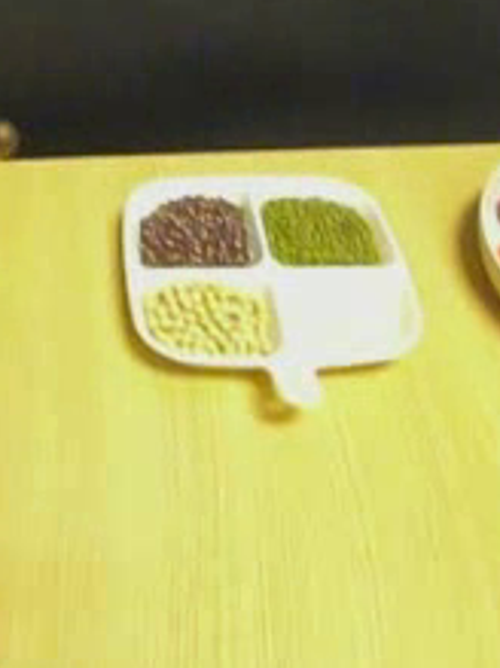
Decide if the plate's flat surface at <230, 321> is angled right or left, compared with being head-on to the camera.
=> right
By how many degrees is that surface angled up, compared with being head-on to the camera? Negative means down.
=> 44
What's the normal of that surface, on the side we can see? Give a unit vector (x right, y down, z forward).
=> (0.12, -0.68, -0.73)
